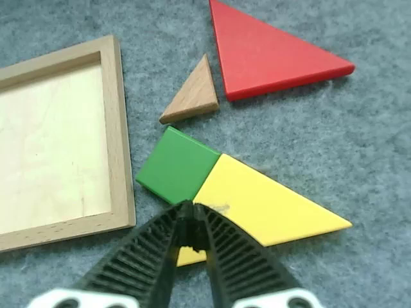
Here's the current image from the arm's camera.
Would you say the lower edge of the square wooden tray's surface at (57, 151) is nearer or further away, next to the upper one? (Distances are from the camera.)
nearer

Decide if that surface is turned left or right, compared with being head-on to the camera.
left

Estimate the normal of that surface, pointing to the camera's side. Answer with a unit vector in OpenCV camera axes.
[-0.23, -0.27, -0.94]

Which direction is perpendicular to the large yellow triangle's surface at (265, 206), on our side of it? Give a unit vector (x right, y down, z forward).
[-0.22, -0.26, -0.94]

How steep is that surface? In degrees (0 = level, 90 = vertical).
1 degree

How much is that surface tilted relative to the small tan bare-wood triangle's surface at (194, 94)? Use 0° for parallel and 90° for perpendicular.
4 degrees

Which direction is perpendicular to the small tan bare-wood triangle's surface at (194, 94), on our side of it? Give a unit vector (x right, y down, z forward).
[-0.22, -0.34, -0.91]

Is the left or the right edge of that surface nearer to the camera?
right

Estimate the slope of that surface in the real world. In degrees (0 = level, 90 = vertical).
4 degrees

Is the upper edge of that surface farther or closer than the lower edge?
farther

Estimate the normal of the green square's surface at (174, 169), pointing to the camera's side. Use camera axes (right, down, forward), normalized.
[-0.24, -0.28, -0.93]

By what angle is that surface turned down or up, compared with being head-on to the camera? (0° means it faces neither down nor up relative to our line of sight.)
14 degrees up

